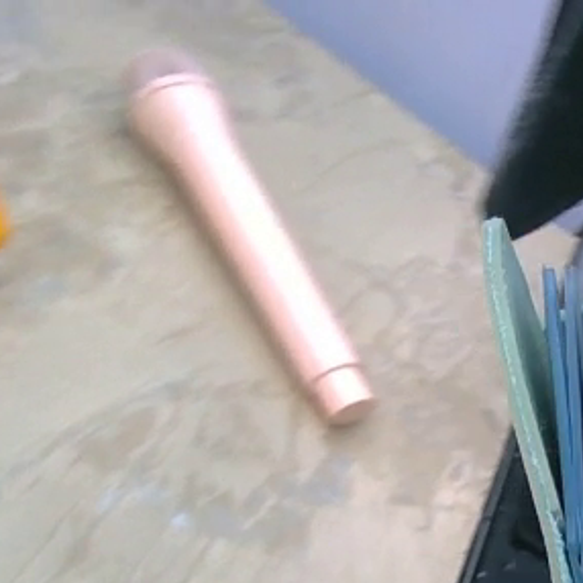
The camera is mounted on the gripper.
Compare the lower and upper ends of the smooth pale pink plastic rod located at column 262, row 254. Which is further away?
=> upper
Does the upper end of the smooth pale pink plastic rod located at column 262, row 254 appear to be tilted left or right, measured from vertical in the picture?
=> left
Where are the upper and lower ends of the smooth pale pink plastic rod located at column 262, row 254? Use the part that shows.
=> column 142, row 53 and column 360, row 418
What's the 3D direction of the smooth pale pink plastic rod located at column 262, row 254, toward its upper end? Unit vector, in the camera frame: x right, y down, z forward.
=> x=-0.40, y=-0.76, z=0.52
